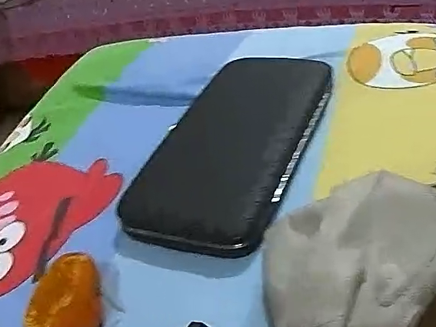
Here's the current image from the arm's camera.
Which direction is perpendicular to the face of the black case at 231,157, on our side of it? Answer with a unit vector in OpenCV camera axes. (-0.22, -0.74, -0.63)
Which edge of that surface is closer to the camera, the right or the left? right
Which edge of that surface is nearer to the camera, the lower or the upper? lower
